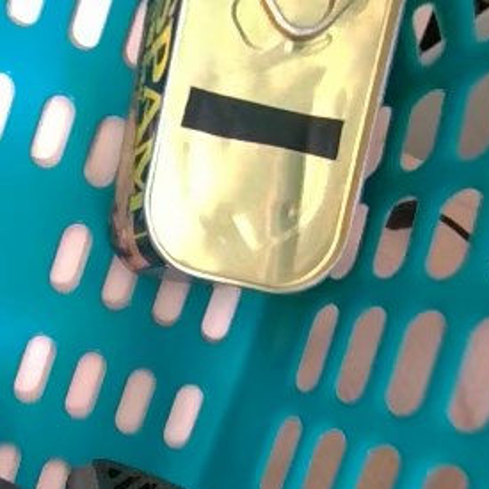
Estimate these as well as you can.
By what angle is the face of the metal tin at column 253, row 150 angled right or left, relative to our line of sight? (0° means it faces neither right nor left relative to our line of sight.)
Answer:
25 deg right.
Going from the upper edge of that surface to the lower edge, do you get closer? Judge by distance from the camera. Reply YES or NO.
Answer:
YES
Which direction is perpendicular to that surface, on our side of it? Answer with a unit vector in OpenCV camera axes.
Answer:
x=0.42, y=-0.08, z=-0.91
